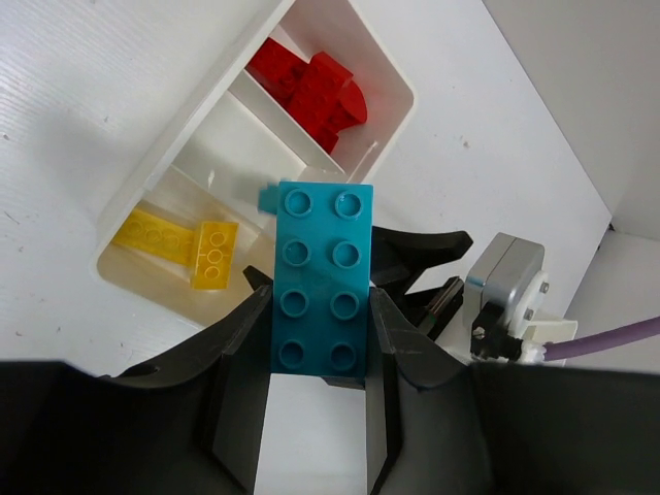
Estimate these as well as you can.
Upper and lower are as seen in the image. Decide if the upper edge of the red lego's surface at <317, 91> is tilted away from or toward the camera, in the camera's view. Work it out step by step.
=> Normal (right, down, forward): [-0.23, 0.57, -0.79]
Result: toward
